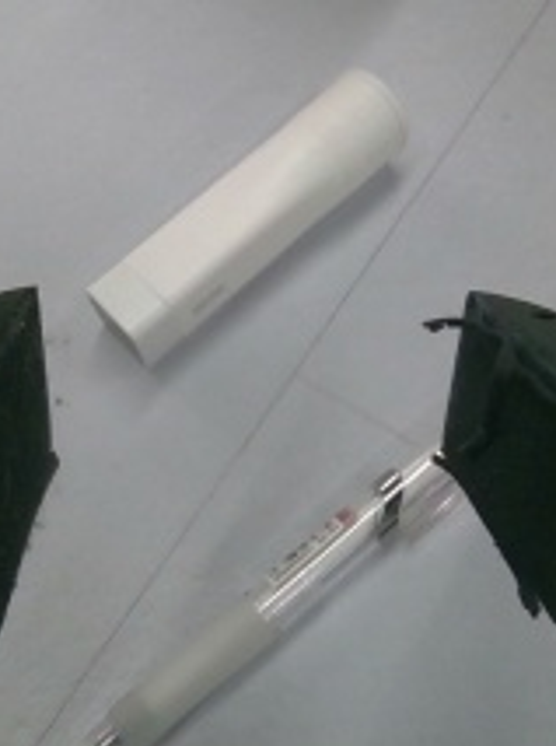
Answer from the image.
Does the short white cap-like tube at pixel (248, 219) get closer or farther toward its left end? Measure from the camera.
Closer.
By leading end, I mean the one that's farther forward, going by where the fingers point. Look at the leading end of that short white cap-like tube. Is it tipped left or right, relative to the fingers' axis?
Right.
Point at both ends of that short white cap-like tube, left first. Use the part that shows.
(115, 331) and (394, 96)
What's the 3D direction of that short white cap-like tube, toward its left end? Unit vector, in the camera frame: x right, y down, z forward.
x=-0.74, y=0.64, z=-0.20
